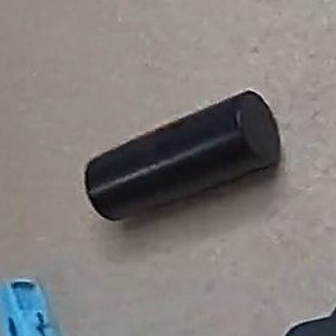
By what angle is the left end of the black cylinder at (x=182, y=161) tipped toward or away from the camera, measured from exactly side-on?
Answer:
36° away
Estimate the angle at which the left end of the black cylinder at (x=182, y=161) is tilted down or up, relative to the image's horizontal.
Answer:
22° down
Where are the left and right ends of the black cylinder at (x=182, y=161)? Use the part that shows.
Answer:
(x=89, y=199) and (x=278, y=124)
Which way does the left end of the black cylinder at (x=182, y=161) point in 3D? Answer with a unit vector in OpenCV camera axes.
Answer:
(-0.75, 0.29, 0.60)
